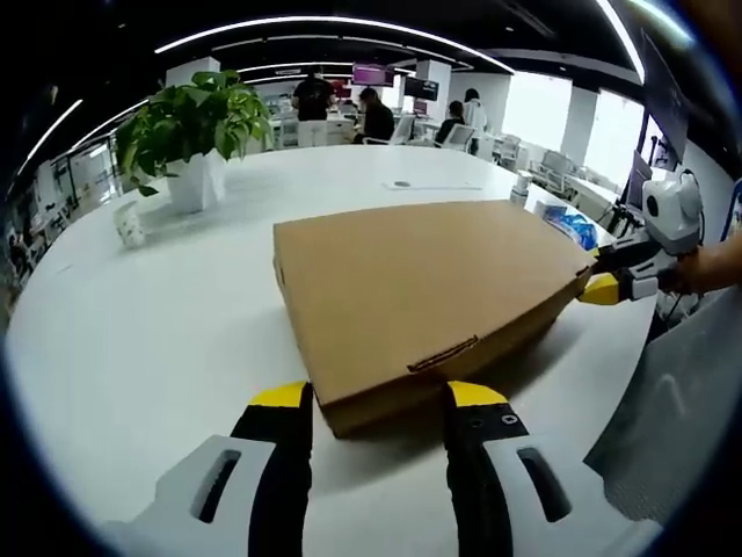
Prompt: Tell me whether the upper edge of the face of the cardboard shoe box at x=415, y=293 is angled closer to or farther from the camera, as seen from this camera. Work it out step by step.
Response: Normal (right, down, forward): [0.06, -0.75, -0.66]
Result: Farther

